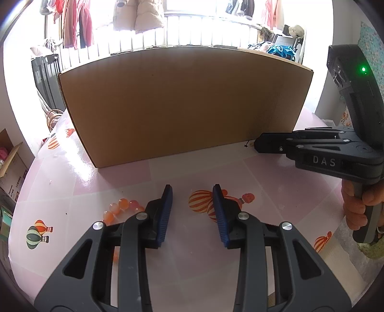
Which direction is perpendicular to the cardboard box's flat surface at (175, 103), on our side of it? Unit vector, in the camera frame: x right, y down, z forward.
[0.27, 0.71, -0.65]
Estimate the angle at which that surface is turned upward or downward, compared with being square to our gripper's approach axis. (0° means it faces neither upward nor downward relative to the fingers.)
down by 31°
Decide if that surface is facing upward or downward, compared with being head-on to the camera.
down
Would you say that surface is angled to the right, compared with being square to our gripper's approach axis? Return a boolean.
true
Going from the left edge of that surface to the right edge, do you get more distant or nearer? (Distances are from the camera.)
more distant
